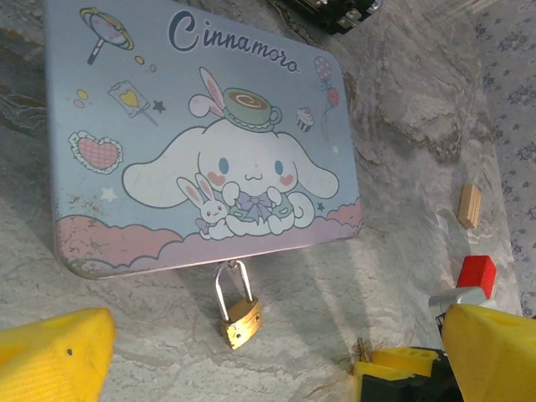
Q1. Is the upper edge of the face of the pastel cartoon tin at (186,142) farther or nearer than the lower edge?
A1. farther

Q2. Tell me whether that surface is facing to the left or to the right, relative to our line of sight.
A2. to the right

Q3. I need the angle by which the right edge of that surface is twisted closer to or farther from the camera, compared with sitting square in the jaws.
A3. 37 degrees farther from the camera

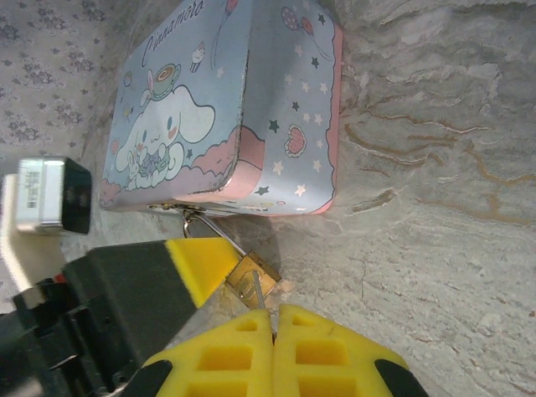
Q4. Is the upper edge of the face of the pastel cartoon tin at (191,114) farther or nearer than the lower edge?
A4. farther

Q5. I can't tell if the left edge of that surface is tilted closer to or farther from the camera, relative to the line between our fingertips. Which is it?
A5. farther from the camera

